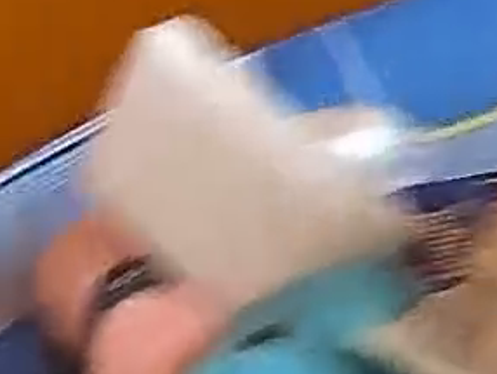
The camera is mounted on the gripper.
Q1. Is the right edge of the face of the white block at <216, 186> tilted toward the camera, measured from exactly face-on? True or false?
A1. True

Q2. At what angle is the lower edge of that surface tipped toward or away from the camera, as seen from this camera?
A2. Away by 12°

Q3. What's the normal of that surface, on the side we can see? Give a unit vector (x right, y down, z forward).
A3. (-0.50, 0.17, -0.85)

